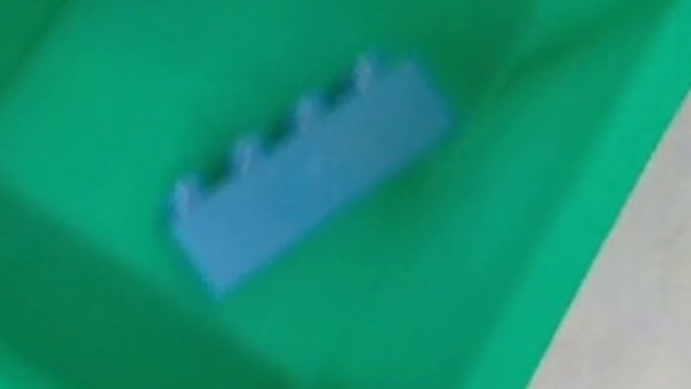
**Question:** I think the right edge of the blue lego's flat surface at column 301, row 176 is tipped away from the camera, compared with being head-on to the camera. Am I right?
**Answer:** yep

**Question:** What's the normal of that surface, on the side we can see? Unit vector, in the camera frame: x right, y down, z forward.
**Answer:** x=0.24, y=-0.14, z=-0.96

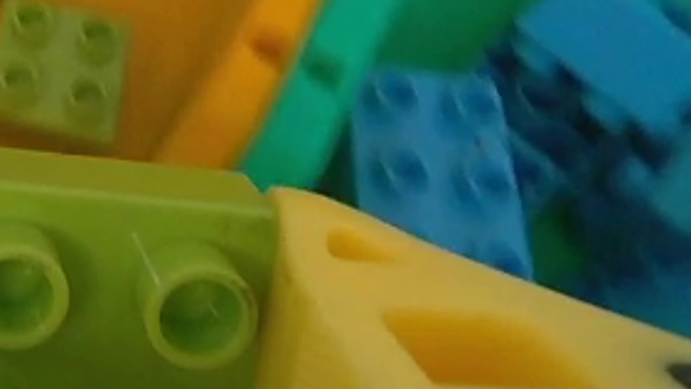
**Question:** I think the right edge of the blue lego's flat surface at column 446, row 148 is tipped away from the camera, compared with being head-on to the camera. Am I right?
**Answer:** yep

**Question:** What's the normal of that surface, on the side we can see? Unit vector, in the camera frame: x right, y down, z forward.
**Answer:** x=0.35, y=-0.32, z=-0.88

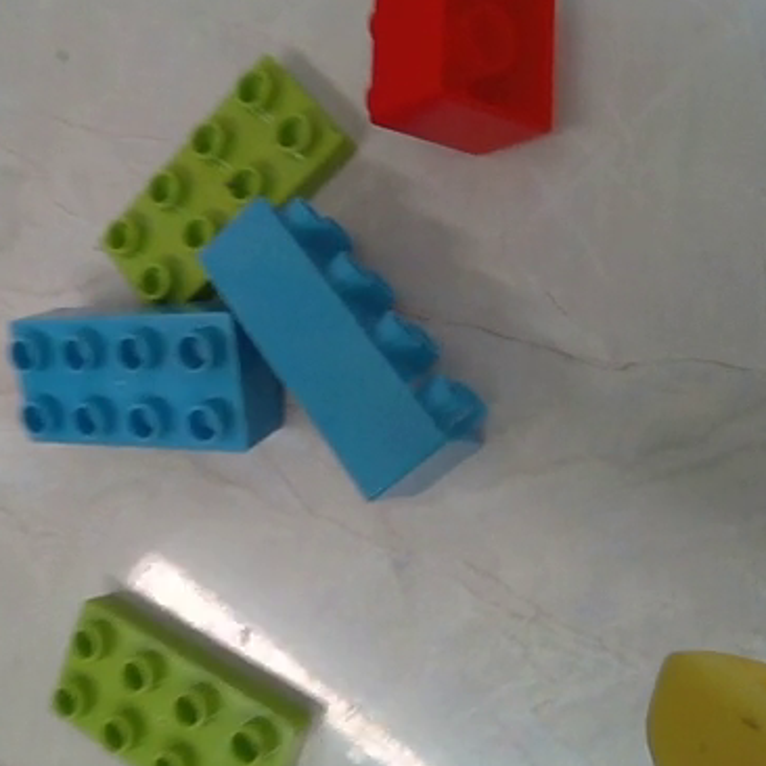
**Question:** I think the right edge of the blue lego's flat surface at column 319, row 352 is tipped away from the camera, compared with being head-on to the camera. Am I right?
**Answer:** nope

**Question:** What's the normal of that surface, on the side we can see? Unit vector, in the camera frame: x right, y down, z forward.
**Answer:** x=-0.31, y=-0.08, z=-0.95

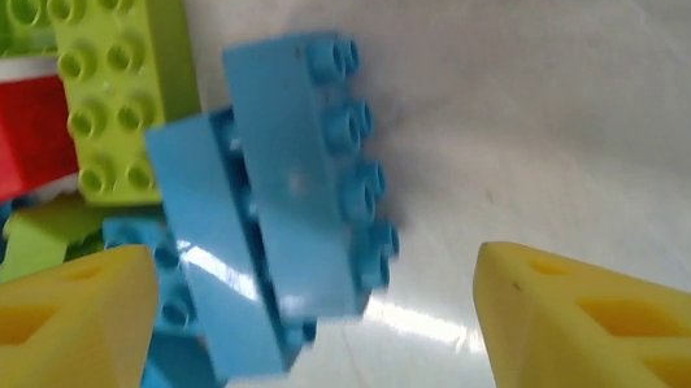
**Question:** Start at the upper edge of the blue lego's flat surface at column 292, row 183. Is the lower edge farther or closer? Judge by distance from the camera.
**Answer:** farther

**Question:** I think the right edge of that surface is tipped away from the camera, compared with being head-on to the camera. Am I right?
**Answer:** nope

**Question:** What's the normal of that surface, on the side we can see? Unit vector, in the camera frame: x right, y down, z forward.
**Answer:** x=-0.23, y=0.32, z=-0.92

